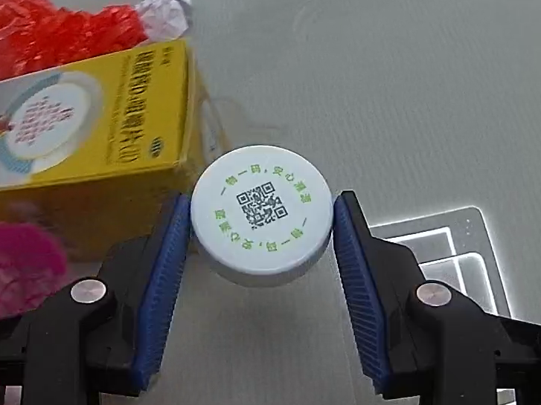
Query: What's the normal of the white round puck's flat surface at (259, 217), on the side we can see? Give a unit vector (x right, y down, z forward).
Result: x=0.04, y=-0.40, z=-0.92
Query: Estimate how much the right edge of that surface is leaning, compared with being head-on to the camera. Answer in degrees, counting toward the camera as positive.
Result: -1
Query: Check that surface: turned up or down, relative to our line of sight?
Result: up
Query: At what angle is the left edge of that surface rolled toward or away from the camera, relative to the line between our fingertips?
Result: toward by 1°
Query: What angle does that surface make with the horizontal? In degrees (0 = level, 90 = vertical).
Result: 13°
